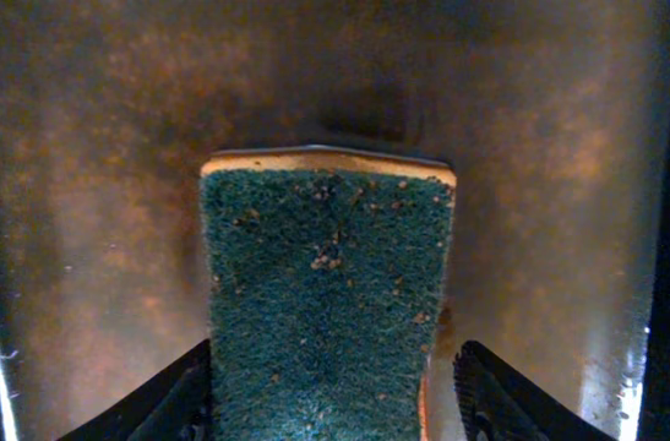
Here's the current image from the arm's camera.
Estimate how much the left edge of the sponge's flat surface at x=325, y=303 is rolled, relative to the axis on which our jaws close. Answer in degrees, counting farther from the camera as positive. -1
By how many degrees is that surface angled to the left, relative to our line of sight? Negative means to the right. 1
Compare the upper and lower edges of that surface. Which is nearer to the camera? the upper edge
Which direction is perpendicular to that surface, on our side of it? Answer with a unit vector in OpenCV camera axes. x=0.01, y=0.15, z=-0.99
